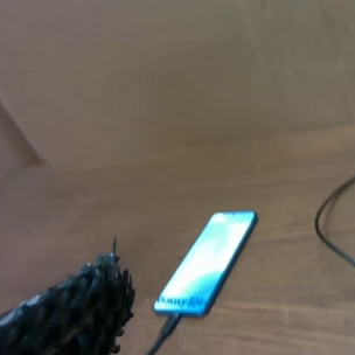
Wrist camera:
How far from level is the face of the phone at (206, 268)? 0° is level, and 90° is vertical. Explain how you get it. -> Normal (right, down, forward): [-0.46, -0.78, -0.42]
Up: [-0.44, -0.79, -0.43]
Result: 1 degree
